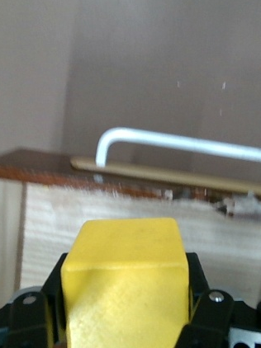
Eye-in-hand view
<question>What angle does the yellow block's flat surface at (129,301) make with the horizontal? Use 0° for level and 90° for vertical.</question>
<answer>4 deg</answer>
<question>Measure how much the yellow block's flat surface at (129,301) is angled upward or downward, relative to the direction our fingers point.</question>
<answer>4 deg downward</answer>
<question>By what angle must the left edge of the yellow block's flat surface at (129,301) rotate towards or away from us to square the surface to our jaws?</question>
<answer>turn it 3 deg away from us</answer>
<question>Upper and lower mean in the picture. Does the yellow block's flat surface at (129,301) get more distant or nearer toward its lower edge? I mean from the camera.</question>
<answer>more distant</answer>
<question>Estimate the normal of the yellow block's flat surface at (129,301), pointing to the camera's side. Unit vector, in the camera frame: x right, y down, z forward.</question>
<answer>[0.01, 0.26, -0.97]</answer>
